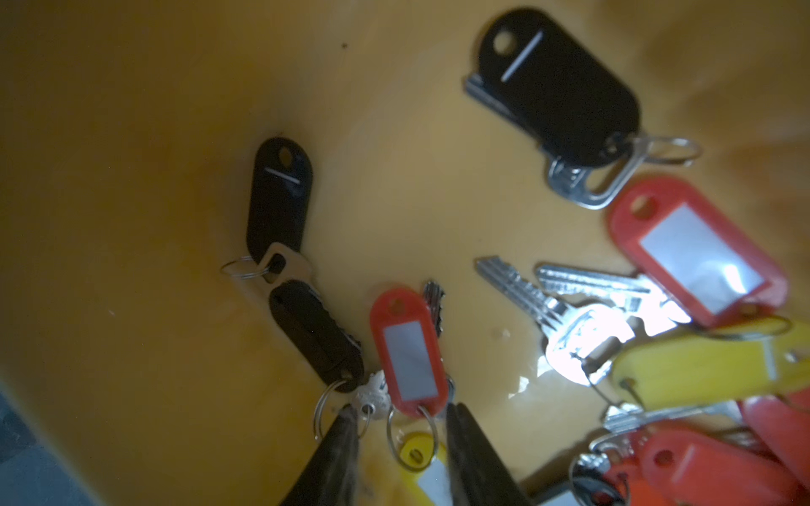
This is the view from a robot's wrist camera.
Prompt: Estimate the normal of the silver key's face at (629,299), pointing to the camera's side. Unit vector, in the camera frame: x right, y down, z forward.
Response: (-0.22, 0.19, -0.96)

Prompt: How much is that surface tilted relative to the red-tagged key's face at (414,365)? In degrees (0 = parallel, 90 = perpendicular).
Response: 4°

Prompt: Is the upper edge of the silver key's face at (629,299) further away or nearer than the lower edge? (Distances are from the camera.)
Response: nearer

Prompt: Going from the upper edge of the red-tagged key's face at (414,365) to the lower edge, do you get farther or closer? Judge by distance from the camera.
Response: farther

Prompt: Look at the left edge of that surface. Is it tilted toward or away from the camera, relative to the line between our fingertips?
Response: away

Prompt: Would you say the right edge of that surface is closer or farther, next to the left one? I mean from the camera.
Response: closer

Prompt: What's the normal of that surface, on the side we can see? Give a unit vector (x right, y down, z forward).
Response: (-0.16, 0.17, -0.97)

